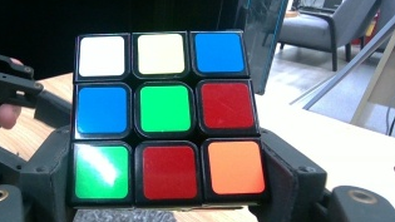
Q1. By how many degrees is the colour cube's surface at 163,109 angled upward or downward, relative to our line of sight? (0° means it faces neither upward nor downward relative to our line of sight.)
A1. 22° up

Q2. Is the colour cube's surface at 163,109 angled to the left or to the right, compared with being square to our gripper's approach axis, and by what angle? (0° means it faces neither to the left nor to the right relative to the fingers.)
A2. 3° left

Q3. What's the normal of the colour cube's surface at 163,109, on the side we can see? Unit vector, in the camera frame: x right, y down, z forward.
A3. [0.17, -0.37, -0.91]

